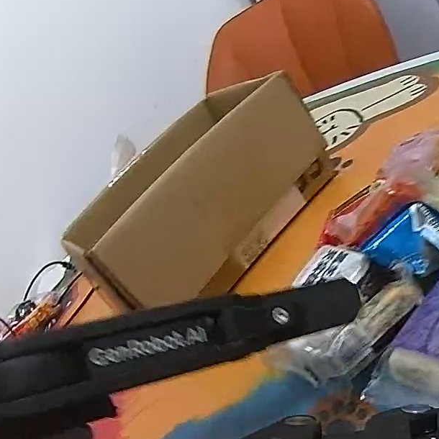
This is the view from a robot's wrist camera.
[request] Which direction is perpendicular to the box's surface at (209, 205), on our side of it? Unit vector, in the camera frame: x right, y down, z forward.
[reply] x=0.37, y=-0.04, z=-0.93
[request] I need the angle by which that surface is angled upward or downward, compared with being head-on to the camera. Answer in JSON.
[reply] {"direction": "up", "degrees": 4}
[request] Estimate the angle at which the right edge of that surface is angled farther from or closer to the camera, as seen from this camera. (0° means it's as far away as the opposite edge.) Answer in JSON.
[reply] {"direction": "farther", "degrees": 21}
